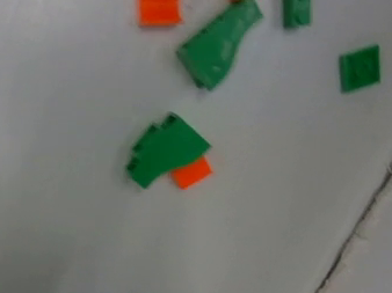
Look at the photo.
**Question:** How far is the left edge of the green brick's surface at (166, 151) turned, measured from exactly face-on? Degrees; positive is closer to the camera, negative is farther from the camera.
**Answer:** 12

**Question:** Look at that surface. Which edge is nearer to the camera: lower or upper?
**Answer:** Upper.

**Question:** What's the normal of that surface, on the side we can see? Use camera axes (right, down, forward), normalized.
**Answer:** (0.25, 0.24, -0.94)

